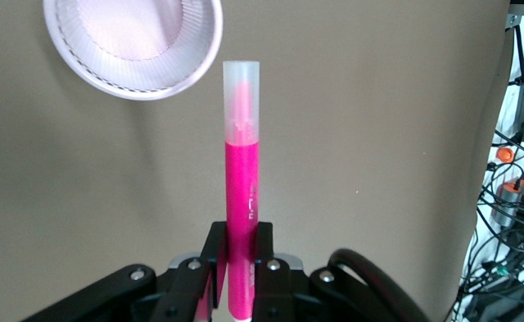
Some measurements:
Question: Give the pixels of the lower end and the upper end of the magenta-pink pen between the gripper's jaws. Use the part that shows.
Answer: x=242, y=320 and x=241, y=61

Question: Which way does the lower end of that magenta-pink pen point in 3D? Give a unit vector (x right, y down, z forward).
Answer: [-0.01, 0.95, 0.31]

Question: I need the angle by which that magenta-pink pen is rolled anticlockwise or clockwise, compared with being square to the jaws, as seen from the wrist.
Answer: 1° clockwise

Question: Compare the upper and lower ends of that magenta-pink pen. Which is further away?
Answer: Lower

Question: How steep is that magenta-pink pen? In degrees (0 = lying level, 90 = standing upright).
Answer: 10°

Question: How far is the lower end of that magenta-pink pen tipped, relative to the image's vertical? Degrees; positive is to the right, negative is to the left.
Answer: 0

